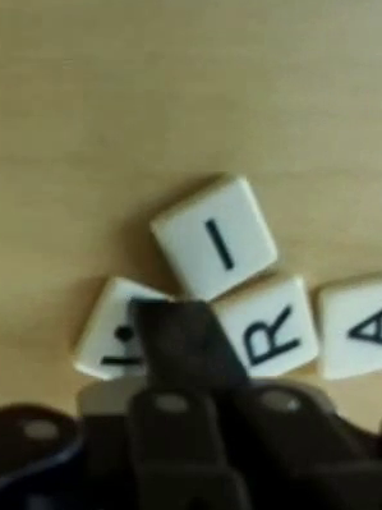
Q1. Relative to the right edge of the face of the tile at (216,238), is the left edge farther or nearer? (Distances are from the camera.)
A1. nearer

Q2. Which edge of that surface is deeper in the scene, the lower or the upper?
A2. the lower edge

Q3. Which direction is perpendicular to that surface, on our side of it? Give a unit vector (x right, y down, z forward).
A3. x=0.38, y=0.32, z=-0.87

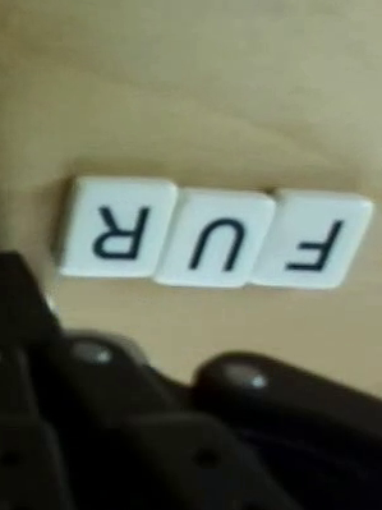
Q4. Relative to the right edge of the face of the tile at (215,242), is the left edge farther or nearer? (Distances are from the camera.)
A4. nearer

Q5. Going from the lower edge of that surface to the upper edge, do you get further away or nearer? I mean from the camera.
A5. nearer

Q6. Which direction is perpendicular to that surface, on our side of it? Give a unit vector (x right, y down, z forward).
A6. x=0.39, y=0.50, z=-0.77

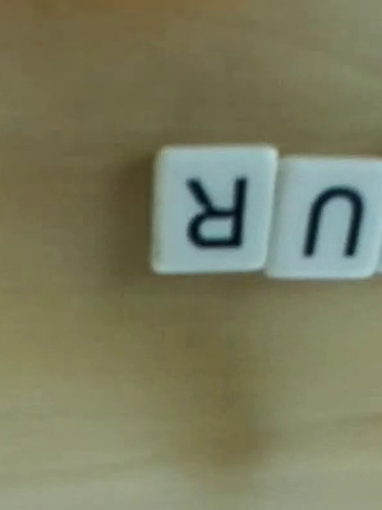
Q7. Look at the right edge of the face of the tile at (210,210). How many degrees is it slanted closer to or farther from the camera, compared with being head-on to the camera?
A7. 11 deg farther from the camera

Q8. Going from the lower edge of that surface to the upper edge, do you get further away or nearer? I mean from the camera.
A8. nearer

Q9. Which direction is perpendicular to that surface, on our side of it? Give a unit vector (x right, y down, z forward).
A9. x=0.16, y=0.36, z=-0.92

